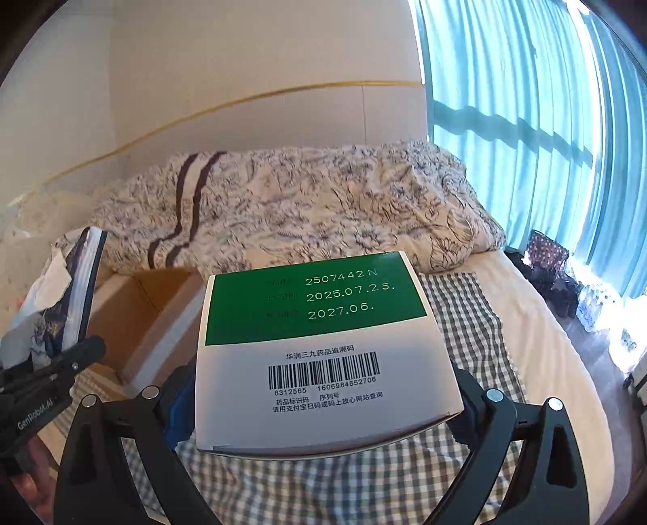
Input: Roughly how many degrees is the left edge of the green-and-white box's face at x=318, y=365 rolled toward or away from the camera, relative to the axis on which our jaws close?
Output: 2° away
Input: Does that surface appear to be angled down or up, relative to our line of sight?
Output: up
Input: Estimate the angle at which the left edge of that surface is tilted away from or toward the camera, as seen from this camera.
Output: 3° away
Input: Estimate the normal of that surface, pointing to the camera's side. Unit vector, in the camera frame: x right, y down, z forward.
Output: [-0.03, -0.68, -0.74]
